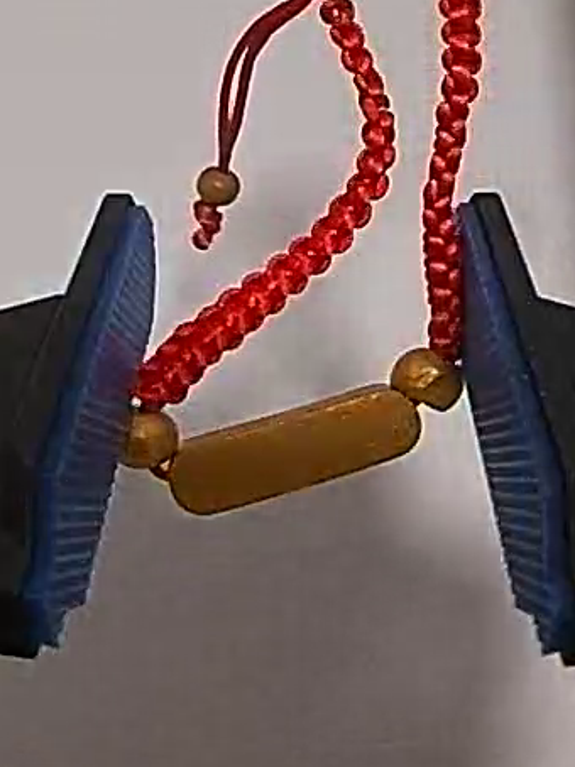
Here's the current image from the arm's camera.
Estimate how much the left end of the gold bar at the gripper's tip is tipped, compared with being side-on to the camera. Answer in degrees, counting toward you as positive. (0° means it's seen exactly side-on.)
3
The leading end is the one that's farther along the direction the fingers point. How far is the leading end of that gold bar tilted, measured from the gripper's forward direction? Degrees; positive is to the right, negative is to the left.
75
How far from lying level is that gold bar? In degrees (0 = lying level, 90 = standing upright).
1 degree
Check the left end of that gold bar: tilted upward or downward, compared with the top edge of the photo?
down
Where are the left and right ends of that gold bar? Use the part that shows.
(x=169, y=488) and (x=418, y=411)
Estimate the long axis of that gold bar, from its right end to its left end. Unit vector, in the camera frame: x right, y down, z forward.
(-0.95, 0.30, -0.06)
